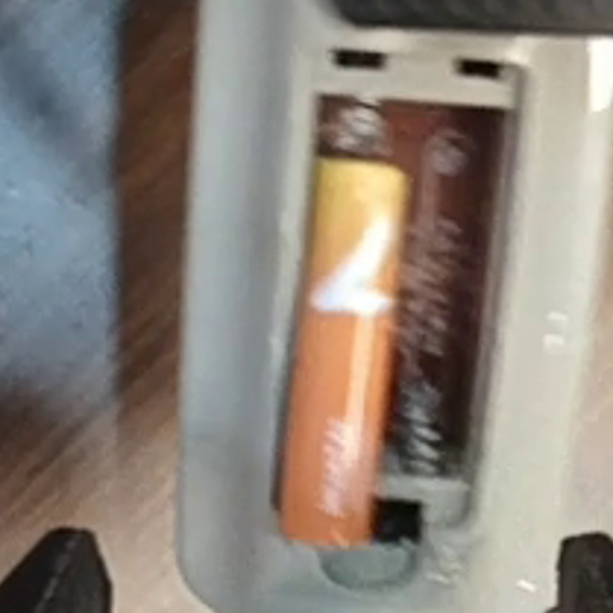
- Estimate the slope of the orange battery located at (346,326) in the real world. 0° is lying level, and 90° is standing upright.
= 13 degrees
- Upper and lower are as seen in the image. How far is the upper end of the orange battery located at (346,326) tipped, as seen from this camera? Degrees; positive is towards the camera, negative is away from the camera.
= 13
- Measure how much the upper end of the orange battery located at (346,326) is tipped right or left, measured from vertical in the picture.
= 5 degrees right
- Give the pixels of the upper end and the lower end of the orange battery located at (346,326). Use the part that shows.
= (364,106) and (326,547)
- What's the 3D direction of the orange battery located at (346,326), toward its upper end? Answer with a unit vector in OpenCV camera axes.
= x=0.08, y=-0.98, z=-0.20
